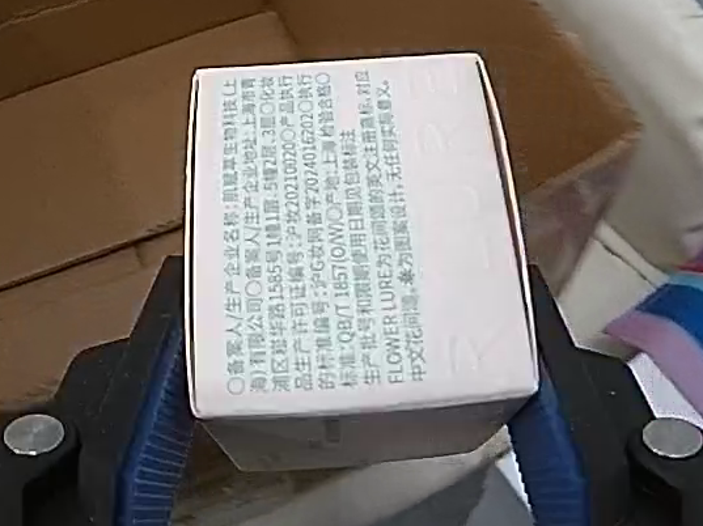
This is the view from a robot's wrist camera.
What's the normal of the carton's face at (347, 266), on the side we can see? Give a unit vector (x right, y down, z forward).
(0.01, -0.36, -0.93)
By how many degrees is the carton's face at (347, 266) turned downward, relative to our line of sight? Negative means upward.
-21
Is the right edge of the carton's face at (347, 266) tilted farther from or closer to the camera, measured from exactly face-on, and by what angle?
farther from the camera by 1°
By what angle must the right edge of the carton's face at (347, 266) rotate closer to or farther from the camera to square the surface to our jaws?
0°
